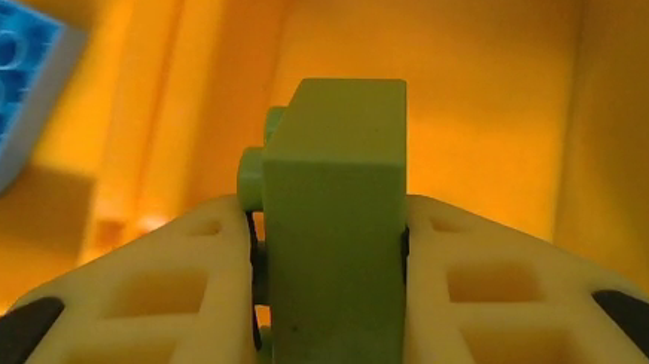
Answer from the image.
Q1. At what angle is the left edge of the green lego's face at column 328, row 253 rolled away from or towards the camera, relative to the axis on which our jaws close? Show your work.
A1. Normal (right, down, forward): x=-0.08, y=0.50, z=-0.86
Line between the fingertips: x=1.00, y=-0.02, z=0.01
Result: away by 6°

